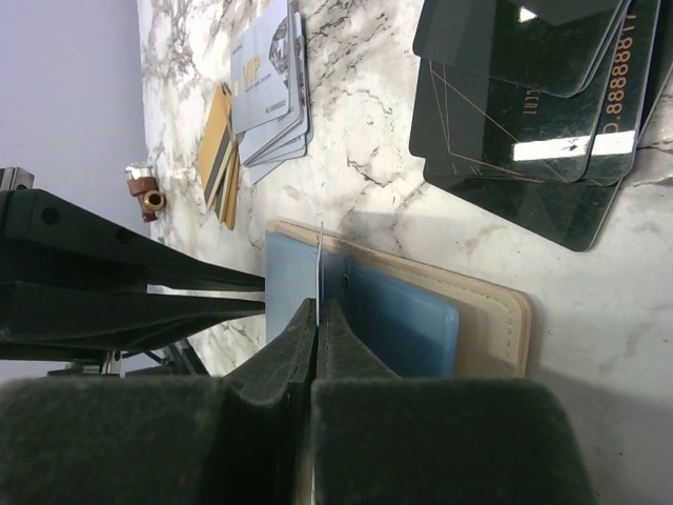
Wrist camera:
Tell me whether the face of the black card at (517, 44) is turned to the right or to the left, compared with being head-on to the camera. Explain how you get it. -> Normal (right, down, forward): [-0.86, 0.11, -0.50]
Result: To the left.
